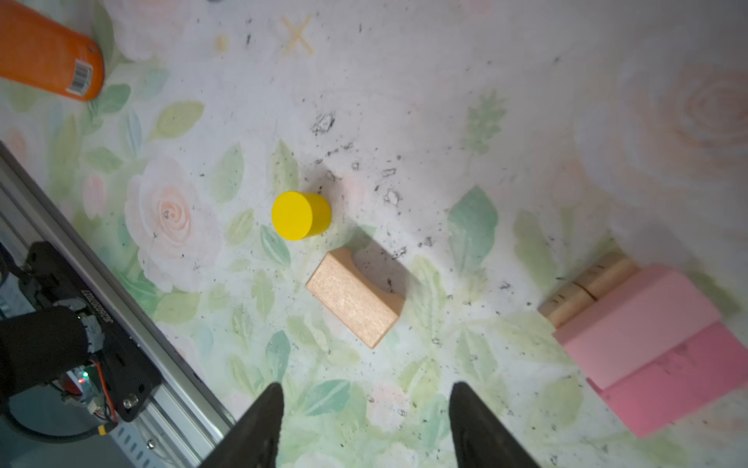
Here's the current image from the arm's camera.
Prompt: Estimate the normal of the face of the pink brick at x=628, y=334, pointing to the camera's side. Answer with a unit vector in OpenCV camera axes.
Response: (-0.25, 0.08, -0.96)

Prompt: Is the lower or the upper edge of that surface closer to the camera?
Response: Upper

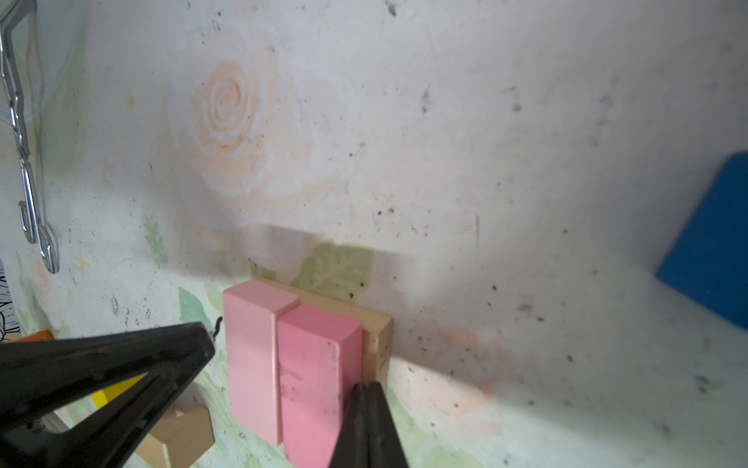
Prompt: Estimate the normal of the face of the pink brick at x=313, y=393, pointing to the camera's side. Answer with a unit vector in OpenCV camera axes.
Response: (-0.43, 0.16, -0.89)

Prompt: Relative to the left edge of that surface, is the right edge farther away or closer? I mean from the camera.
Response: Closer

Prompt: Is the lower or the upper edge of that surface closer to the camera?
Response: Upper

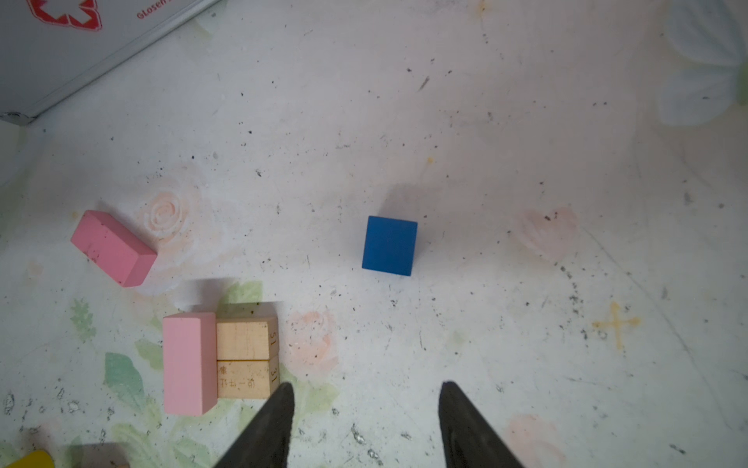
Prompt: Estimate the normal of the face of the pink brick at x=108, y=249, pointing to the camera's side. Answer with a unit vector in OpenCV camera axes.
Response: (-0.13, -0.07, -0.99)

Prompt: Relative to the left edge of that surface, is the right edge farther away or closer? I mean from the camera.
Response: Closer

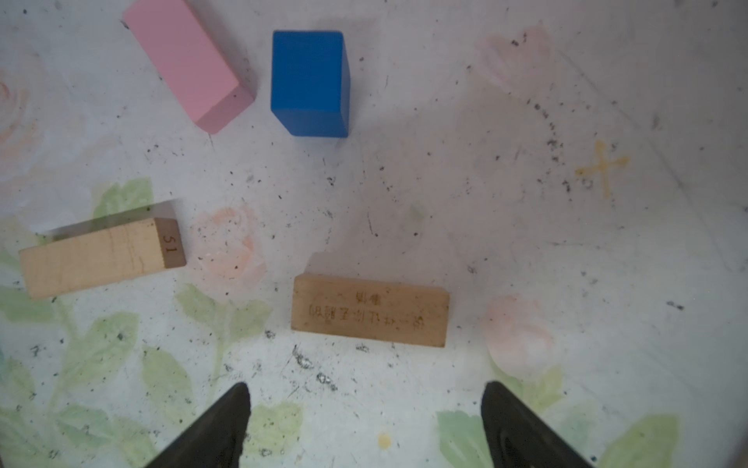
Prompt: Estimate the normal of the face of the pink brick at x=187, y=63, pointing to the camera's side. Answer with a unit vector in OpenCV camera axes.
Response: (-0.02, -0.01, -1.00)

